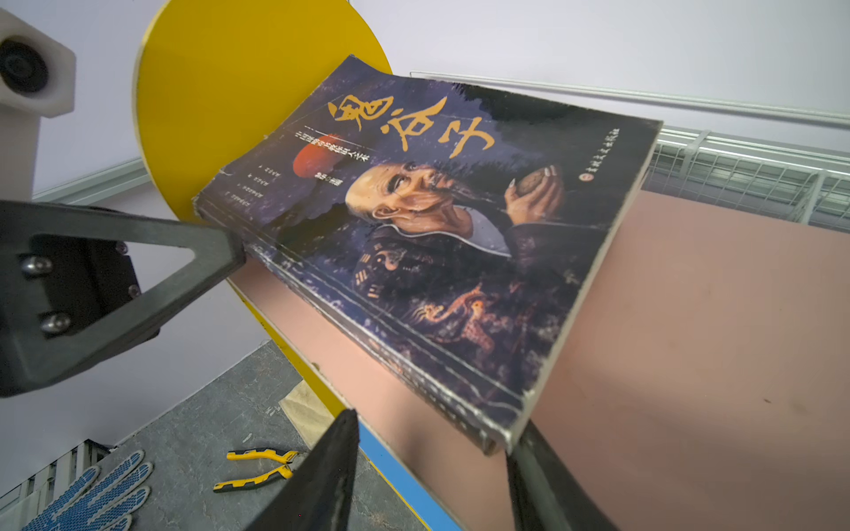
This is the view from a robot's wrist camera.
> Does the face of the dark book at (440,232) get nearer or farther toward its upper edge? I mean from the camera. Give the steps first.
Normal (right, down, forward): x=-0.23, y=-0.59, z=-0.78
Result: farther
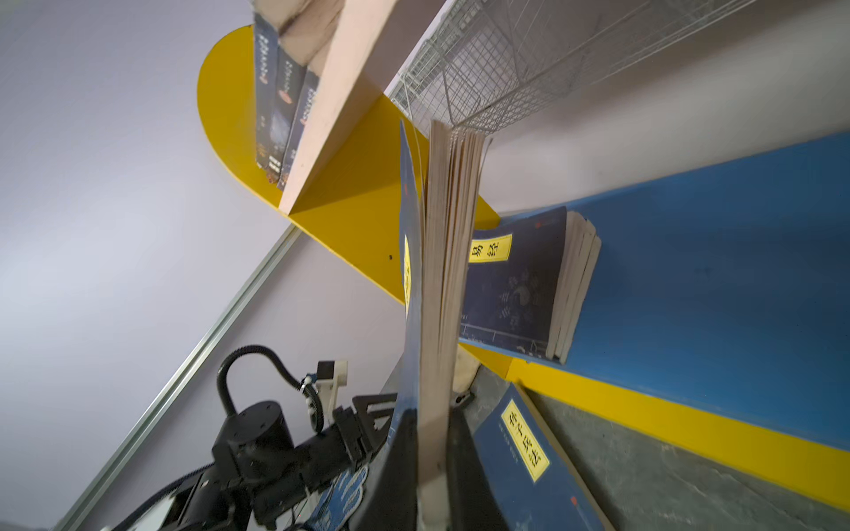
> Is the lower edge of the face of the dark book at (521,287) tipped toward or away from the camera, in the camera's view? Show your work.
Normal (right, down, forward): x=-0.83, y=-0.34, z=-0.43
Result: toward
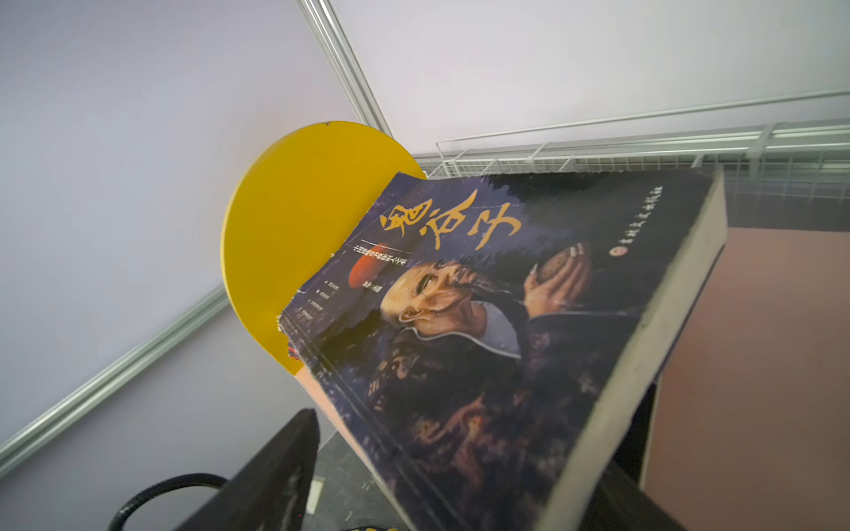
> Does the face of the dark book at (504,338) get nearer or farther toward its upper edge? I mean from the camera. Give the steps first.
Normal (right, down, forward): x=-0.55, y=-0.67, z=-0.51
Result: farther
